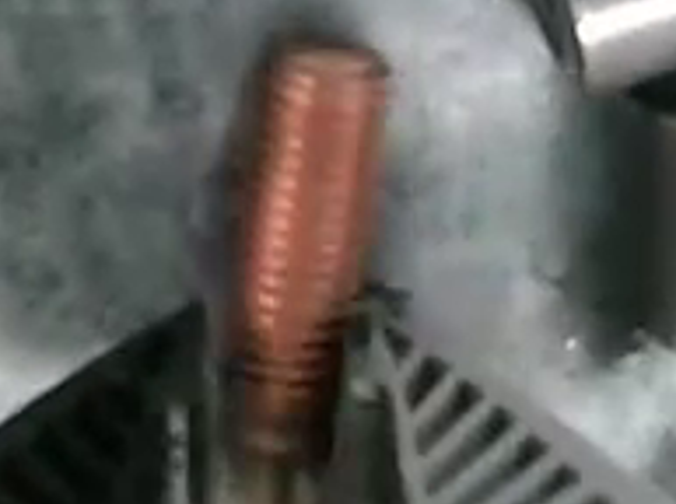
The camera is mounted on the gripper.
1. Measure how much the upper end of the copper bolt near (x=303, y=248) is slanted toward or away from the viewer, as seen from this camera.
toward by 18 degrees
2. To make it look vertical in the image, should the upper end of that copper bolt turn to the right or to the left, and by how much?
turn it left by 9 degrees
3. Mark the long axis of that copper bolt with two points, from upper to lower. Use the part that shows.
(x=336, y=43) and (x=270, y=457)
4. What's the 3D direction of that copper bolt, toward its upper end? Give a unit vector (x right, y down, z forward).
(0.16, -0.94, -0.30)
